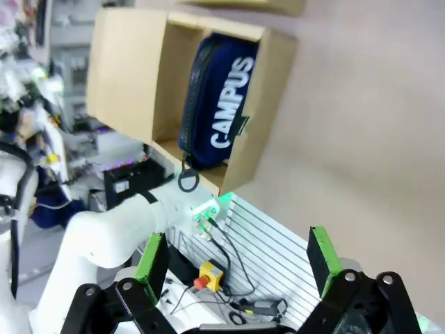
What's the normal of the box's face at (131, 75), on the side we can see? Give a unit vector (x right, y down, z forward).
[-0.50, 0.33, -0.80]

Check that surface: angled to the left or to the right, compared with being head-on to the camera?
left

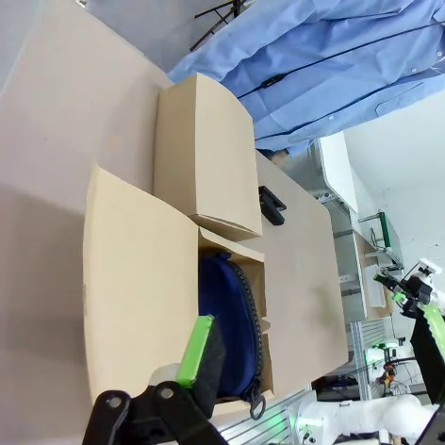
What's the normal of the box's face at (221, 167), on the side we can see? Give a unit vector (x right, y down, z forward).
[0.80, -0.20, -0.56]

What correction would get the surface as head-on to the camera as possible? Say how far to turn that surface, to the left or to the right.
turn it left by 57 deg

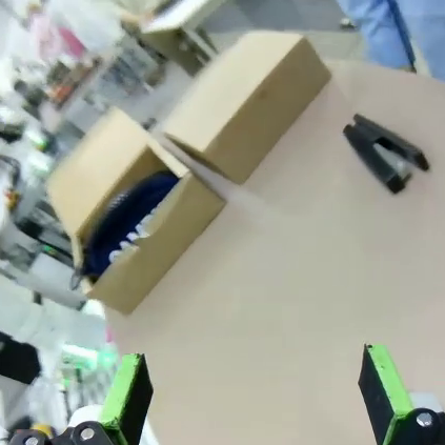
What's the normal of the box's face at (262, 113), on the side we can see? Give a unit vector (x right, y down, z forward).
[0.41, 0.35, -0.84]

